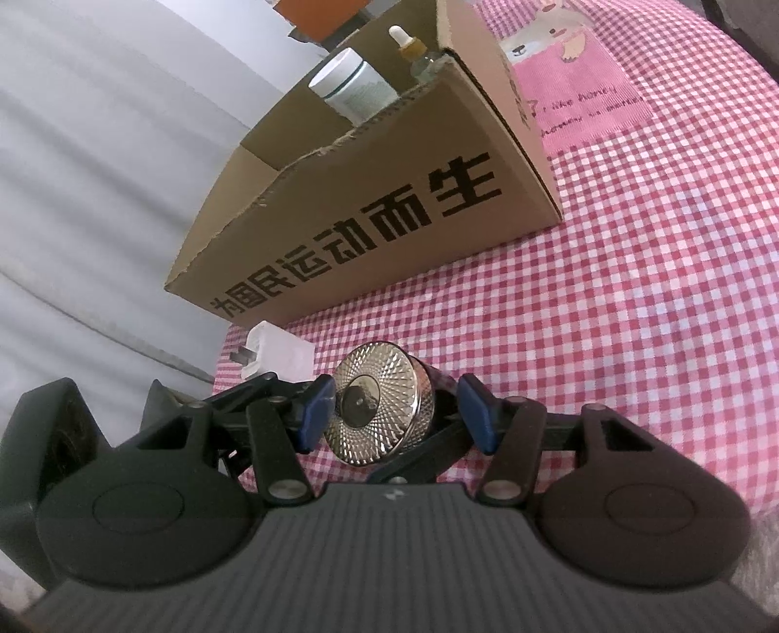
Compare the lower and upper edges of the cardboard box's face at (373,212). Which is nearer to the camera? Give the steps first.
Normal (right, down, forward): x=-0.07, y=0.91, z=-0.42
Result: Upper

